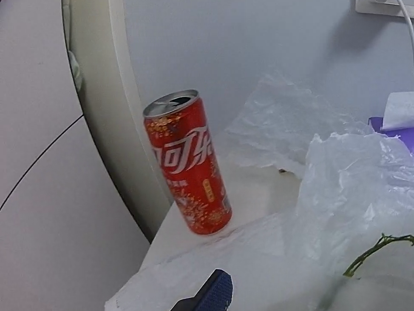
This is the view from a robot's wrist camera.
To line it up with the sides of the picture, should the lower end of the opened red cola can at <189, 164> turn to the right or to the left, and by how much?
turn it to the left by 18 degrees
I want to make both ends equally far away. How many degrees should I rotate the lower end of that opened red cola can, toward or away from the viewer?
turn it toward the viewer by 31 degrees
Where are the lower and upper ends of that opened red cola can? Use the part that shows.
<214, 232> and <169, 93>
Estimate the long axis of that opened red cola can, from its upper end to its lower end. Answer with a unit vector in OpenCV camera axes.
[0.26, 0.85, 0.47]
